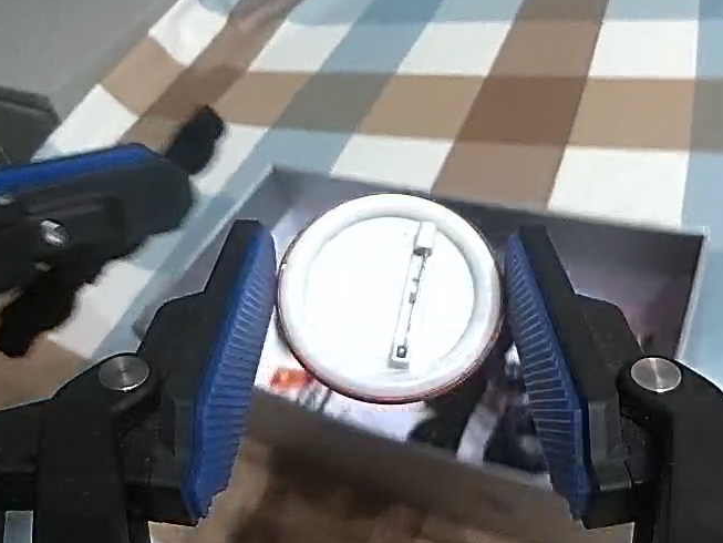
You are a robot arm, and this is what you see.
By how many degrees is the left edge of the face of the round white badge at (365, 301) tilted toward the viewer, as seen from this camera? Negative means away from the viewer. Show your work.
Normal (right, down, forward): x=-0.04, y=-0.45, z=-0.89
Result: -2
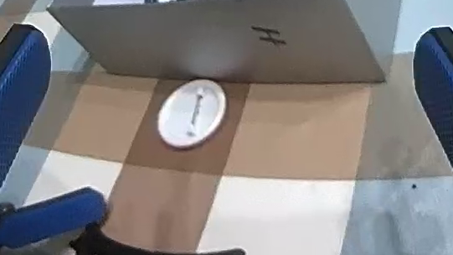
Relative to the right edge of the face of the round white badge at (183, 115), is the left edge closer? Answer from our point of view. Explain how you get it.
Normal (right, down, forward): x=-0.48, y=-0.47, z=-0.74
Result: no
